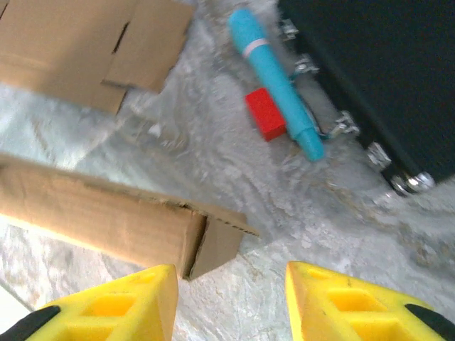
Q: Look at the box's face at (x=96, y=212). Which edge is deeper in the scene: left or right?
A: The left edge.
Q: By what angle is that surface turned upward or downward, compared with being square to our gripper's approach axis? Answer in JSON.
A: {"direction": "up", "degrees": 29}
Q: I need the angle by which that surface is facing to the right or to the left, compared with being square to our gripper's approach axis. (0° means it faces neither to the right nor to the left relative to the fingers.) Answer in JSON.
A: {"direction": "left", "degrees": 14}
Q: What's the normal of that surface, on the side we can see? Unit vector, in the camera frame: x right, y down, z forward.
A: [-0.23, -0.06, -0.97]
